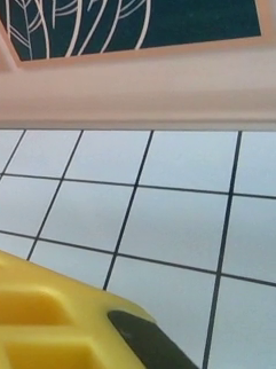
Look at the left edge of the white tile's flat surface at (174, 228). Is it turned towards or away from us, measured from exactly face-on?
away
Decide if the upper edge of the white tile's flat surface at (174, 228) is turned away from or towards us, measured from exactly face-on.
away
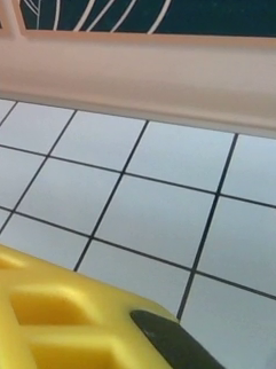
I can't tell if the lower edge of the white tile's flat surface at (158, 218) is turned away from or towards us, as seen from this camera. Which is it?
towards
